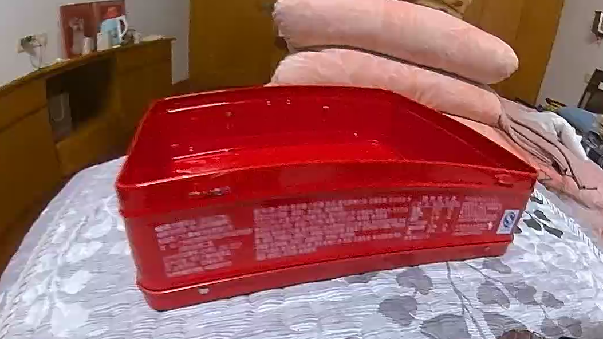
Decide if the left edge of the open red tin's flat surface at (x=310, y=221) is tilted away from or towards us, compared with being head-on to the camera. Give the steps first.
Normal (right, down, forward): x=0.28, y=0.37, z=-0.89
Result: Towards

